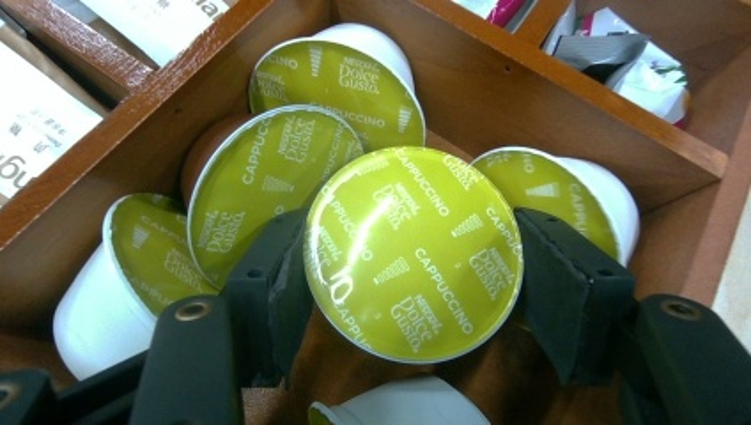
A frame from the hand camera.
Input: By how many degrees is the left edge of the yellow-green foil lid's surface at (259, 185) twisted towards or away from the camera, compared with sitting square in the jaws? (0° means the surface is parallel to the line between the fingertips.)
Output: 36 degrees towards the camera
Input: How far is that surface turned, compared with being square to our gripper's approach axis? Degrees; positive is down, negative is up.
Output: 5
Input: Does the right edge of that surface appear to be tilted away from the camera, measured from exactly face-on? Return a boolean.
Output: True
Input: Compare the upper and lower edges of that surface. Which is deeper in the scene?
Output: The lower edge
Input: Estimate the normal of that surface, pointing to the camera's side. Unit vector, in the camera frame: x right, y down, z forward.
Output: [0.59, 0.31, -0.75]
